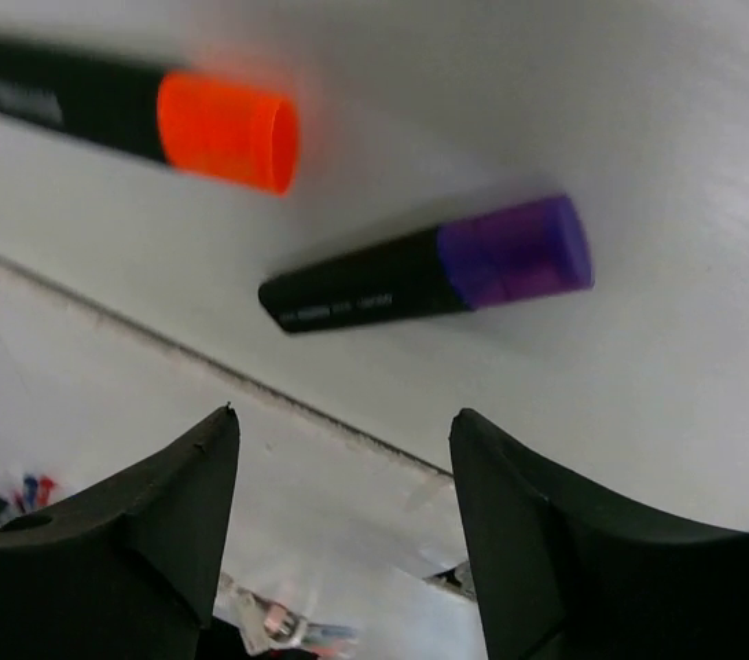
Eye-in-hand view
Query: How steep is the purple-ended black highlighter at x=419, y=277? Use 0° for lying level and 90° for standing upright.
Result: 2°
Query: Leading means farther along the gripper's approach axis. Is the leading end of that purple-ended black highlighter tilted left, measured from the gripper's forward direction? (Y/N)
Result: Y
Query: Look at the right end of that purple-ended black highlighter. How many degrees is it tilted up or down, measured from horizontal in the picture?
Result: up by 12°
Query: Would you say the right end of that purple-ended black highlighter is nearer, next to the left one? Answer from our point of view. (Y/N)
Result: Y
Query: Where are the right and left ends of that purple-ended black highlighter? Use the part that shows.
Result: x=587, y=241 and x=262, y=312
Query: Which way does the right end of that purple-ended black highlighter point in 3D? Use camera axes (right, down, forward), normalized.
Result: [0.80, -0.13, -0.58]
